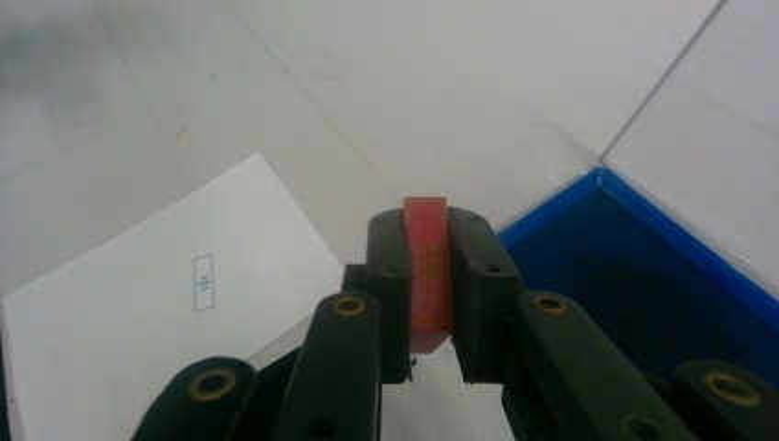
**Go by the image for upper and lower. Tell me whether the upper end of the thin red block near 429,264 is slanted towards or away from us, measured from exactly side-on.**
away

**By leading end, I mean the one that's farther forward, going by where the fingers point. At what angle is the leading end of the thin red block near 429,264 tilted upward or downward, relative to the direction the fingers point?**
39 degrees up

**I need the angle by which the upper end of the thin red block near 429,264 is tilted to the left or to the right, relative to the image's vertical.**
4 degrees left

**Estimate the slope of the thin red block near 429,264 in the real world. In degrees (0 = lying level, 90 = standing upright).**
2 degrees

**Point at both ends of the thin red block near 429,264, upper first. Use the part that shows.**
424,196 and 435,335

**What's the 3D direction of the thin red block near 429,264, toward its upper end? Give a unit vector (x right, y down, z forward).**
(-0.02, -0.84, 0.55)

